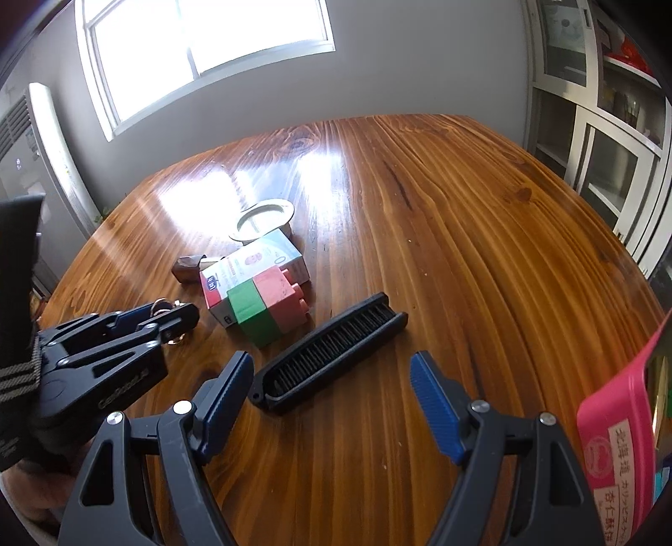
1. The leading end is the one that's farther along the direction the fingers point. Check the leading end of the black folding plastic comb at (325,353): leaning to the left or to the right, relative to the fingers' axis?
Right.
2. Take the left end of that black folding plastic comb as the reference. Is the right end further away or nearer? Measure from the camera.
Further away.
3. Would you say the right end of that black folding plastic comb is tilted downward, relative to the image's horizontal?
No.
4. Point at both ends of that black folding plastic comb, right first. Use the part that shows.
(398,302) and (250,401)
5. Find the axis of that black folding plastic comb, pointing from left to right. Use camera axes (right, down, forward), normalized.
(0.81, -0.49, 0.33)
